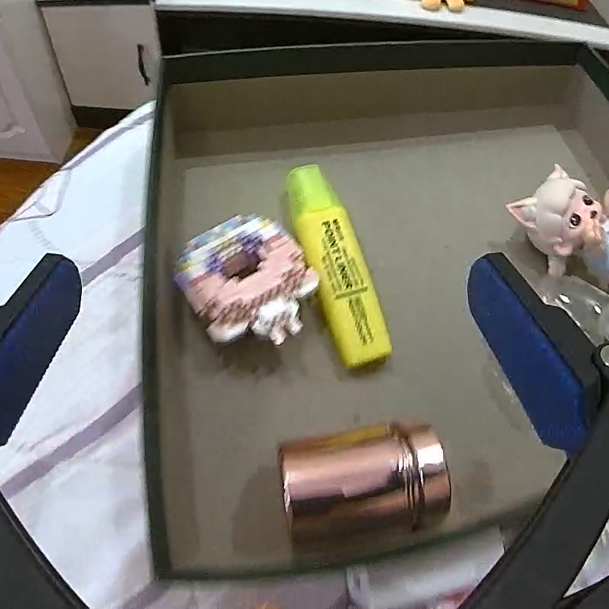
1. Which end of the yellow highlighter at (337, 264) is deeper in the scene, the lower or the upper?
Upper
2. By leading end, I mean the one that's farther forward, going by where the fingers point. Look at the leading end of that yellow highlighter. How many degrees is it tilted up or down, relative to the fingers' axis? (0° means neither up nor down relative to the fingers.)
33 degrees up
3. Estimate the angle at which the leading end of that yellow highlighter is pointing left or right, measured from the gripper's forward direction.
18 degrees left
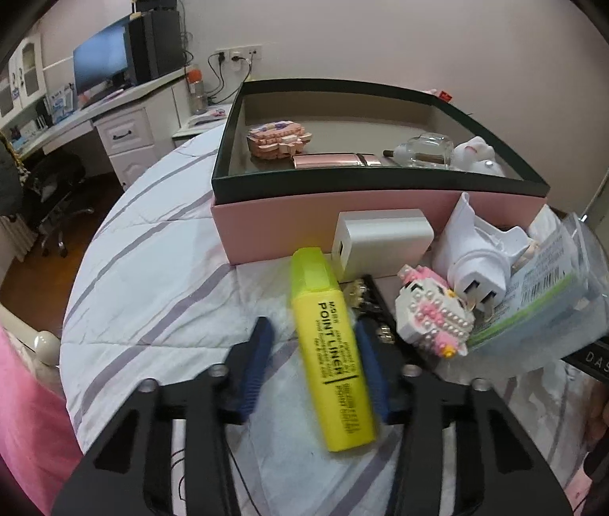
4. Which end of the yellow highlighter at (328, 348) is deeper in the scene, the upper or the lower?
Upper
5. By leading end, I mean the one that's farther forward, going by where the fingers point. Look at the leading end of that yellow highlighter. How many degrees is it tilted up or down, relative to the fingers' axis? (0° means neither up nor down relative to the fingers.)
41 degrees up
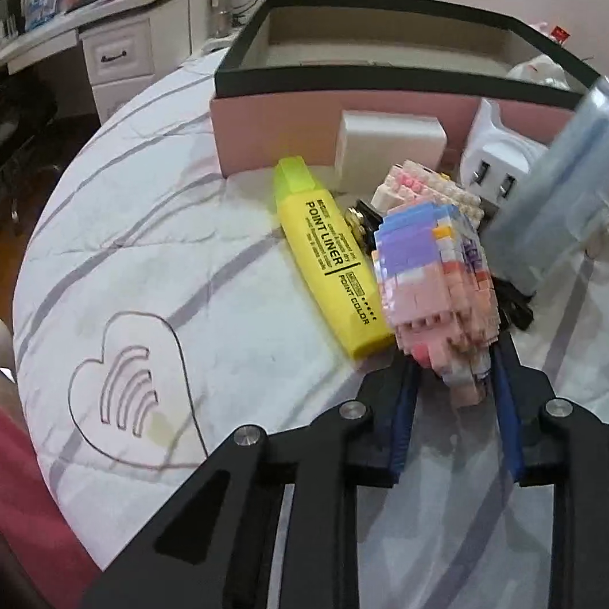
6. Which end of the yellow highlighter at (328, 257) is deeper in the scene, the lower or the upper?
Upper
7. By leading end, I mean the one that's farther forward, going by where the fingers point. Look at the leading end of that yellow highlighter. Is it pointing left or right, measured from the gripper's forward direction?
Left
